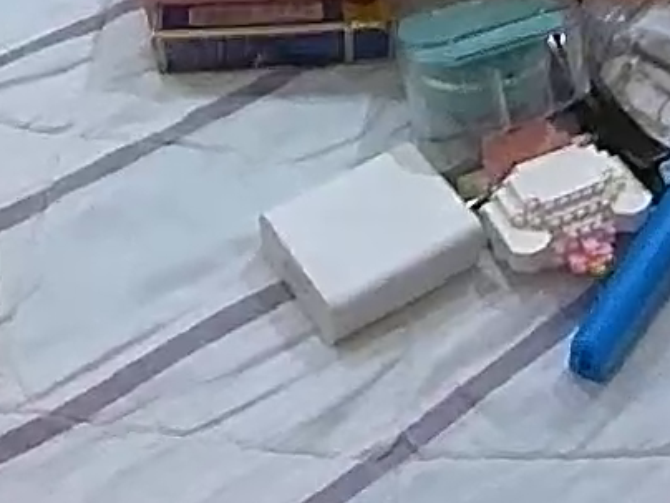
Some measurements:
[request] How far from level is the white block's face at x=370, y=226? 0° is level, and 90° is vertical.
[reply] 2°
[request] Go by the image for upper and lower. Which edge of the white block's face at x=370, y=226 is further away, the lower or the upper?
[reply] the upper edge
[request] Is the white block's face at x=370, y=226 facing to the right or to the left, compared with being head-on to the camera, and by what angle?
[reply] to the right by 1°
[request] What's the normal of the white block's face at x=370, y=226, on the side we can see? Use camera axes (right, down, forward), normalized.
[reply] [0.00, -0.50, -0.86]
